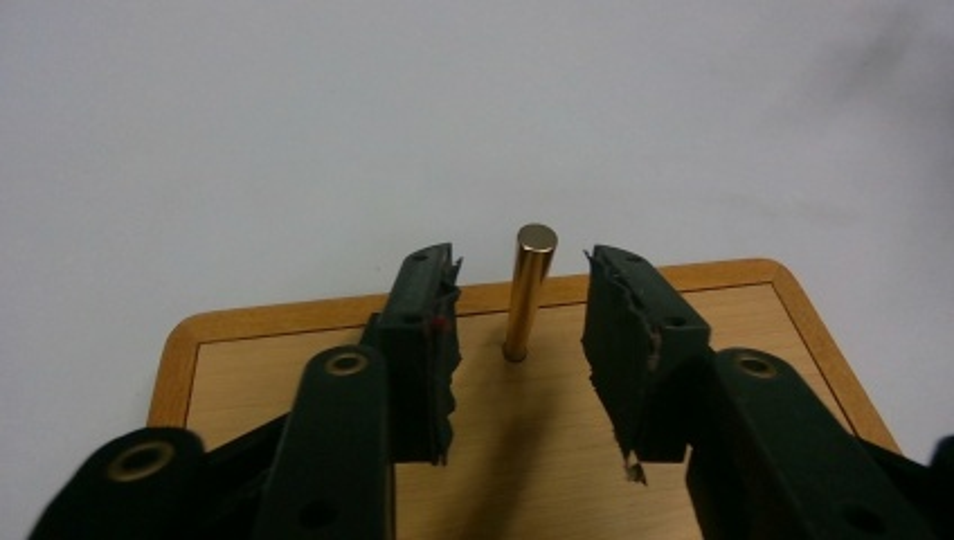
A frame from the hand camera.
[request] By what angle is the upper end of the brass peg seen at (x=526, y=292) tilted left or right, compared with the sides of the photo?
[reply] right by 11°
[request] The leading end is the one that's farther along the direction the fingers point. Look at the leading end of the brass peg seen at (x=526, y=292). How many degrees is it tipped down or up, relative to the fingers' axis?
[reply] down by 60°
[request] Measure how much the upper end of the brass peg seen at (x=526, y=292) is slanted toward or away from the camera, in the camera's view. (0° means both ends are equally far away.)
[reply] toward the camera by 51°
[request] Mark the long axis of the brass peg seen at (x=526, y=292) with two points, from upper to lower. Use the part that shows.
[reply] (x=539, y=224) and (x=512, y=361)
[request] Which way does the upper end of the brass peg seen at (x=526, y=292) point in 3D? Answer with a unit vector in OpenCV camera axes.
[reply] (0.05, -0.67, -0.74)
